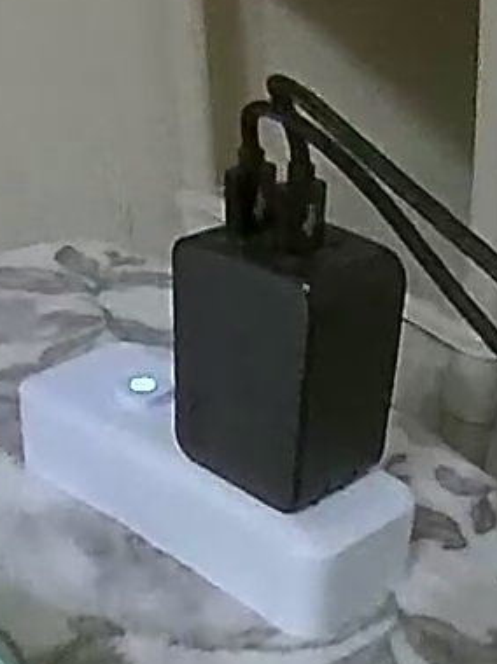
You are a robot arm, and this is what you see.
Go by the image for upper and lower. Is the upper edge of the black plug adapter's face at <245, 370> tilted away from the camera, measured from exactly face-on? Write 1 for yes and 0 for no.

0

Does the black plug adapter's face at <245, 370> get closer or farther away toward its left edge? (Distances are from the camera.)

Farther away

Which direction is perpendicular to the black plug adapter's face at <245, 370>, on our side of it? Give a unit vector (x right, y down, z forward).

x=-0.63, y=0.31, z=-0.71

